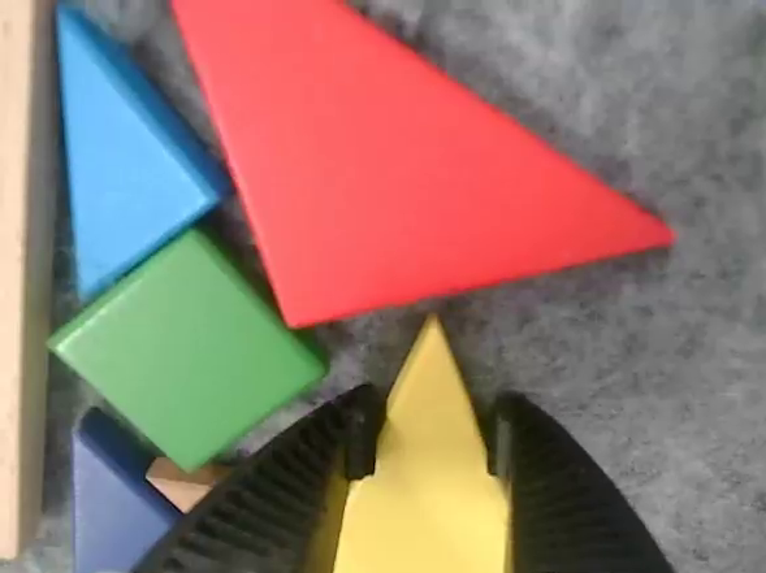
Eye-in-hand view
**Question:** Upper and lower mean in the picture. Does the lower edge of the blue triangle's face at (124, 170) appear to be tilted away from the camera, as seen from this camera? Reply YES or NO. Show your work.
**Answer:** Normal (right, down, forward): x=-0.13, y=0.38, z=-0.92
Result: YES

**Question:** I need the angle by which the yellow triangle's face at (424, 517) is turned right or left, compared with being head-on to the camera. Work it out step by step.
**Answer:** Normal (right, down, forward): x=-0.09, y=0.37, z=-0.92
Result: 2 deg left.

